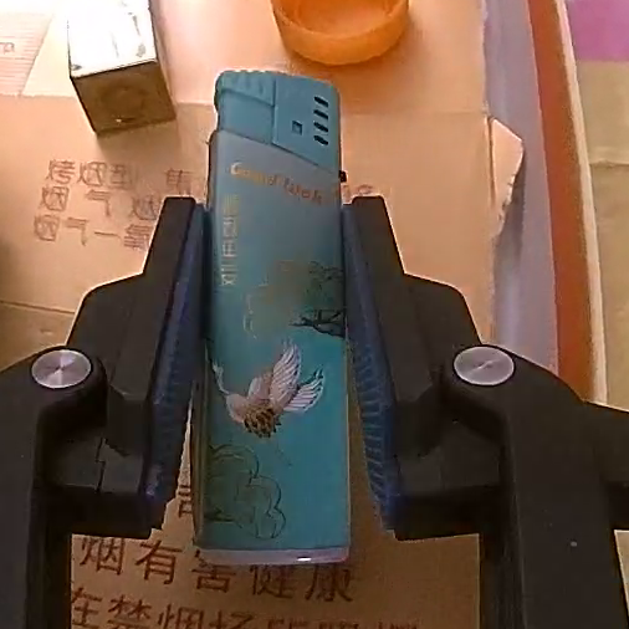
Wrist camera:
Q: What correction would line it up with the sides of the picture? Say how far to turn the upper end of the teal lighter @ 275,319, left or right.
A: Turn it right by 1 deg.
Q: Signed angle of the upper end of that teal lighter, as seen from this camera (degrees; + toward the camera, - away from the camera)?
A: -13
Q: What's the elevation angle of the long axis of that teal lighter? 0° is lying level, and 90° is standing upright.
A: 7 deg.
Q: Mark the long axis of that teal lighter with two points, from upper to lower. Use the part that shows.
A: 271,70 and 280,564
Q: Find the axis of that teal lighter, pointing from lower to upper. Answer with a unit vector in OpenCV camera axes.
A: (-0.04, -0.98, 0.20)
